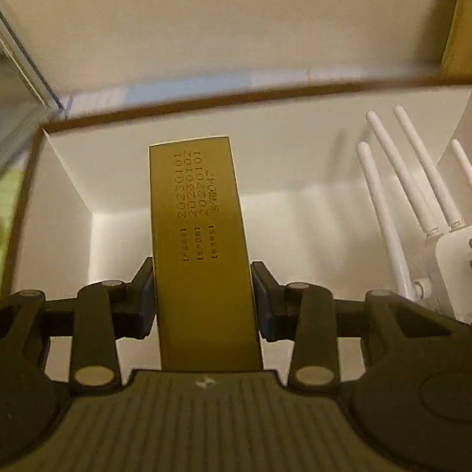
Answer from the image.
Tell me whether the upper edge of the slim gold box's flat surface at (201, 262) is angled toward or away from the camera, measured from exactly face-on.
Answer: Away from the camera
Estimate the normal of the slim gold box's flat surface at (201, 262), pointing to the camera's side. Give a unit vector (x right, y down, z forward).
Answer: [-0.01, -0.32, -0.95]
